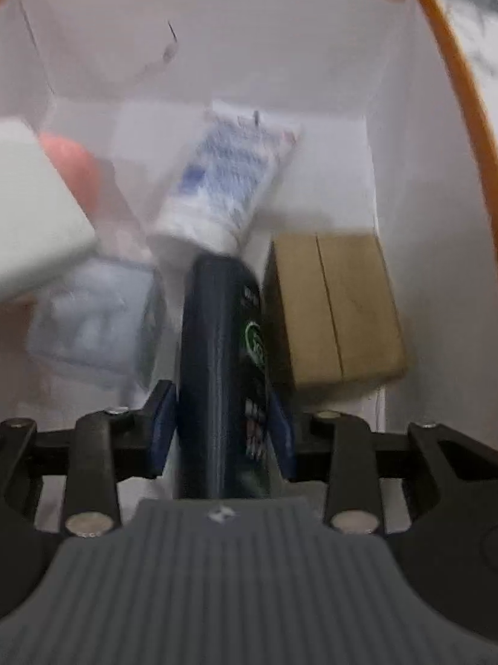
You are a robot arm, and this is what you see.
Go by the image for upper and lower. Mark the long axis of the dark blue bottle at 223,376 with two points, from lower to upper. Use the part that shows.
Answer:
216,500 and 230,252
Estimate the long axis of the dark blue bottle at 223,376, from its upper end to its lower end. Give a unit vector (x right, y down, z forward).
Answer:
(-0.01, 0.81, -0.58)
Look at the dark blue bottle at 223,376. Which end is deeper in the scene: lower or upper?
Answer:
upper
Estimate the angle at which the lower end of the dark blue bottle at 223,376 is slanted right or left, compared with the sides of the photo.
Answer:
left by 3 deg
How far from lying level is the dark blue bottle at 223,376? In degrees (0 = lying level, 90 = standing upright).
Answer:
18 deg
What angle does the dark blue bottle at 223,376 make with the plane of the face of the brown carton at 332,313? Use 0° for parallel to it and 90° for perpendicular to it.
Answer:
17 deg
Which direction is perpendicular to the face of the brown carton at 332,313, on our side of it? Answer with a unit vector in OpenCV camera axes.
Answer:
(0.05, -0.31, -0.95)
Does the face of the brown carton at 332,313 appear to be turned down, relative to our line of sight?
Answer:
no
